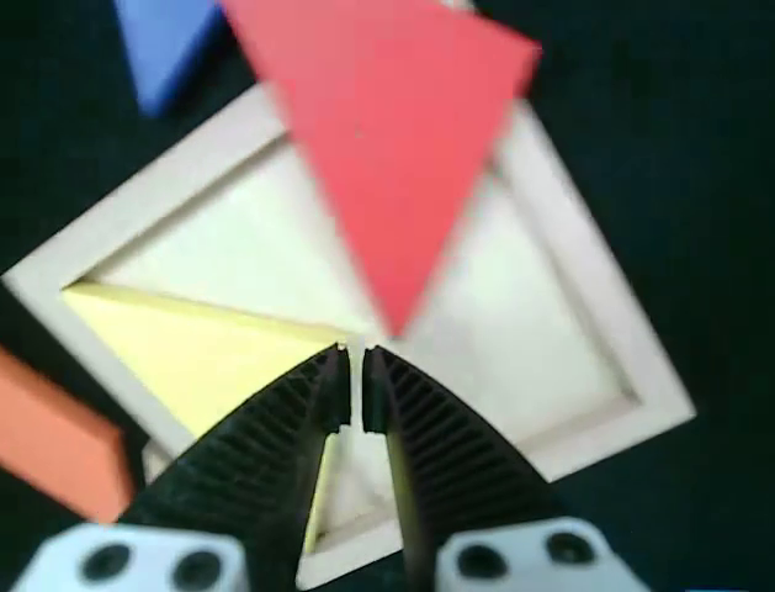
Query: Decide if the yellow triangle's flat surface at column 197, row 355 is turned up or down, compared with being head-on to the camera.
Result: down
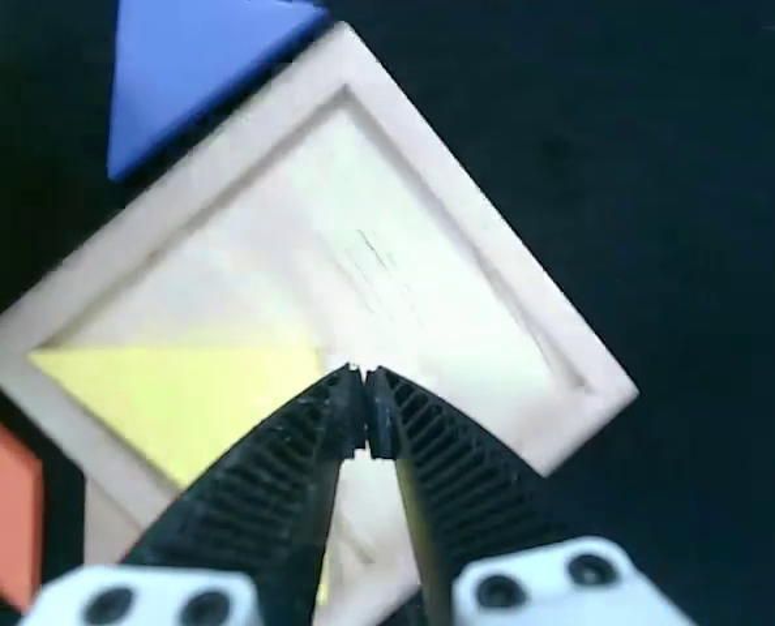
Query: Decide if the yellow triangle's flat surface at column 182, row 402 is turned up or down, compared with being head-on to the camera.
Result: down
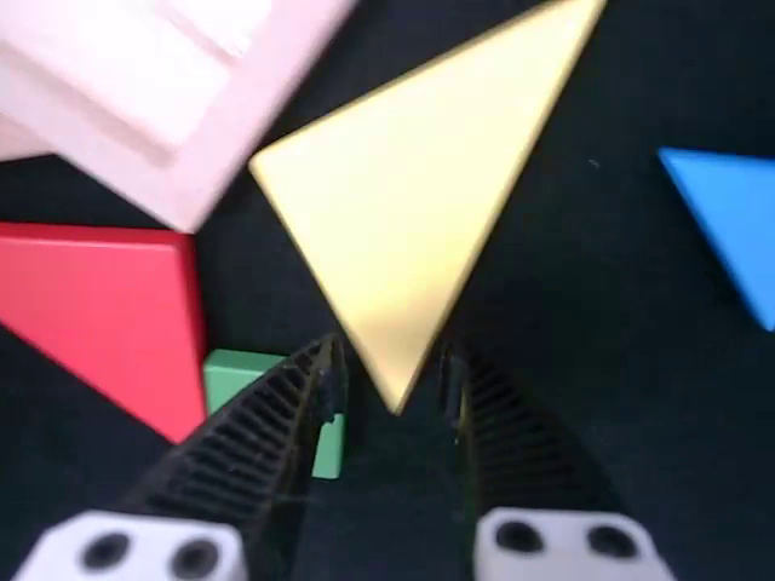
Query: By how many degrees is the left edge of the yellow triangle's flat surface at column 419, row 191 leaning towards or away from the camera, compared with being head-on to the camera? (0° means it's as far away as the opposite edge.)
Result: away from the camera by 1°
